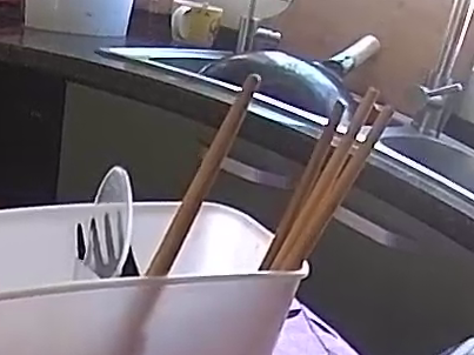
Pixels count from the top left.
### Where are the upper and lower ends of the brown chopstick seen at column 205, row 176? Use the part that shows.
column 256, row 74 and column 153, row 279

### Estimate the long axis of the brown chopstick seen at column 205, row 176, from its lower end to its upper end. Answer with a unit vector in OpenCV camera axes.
[0.45, -0.87, -0.18]

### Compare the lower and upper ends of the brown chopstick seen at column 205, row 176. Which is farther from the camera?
Lower

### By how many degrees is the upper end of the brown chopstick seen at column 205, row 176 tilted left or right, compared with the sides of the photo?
Right by 27°

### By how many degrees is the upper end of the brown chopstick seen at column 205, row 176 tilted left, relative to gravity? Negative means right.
-13

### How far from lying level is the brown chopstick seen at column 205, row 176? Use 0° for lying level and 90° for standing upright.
76°

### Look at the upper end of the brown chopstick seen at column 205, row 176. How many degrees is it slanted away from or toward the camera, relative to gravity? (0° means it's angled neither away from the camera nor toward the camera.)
Away by 6°

